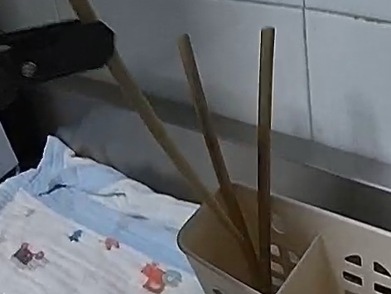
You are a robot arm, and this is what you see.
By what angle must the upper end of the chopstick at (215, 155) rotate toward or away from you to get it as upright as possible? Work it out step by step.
Ends: upper (181, 35); lower (258, 273)
Axis, lower to upper (right, down, forward): x=-0.32, y=-0.93, z=-0.20
Up: x=-0.23, y=-0.79, z=-0.56
Result: Turn it 23 degrees toward me.
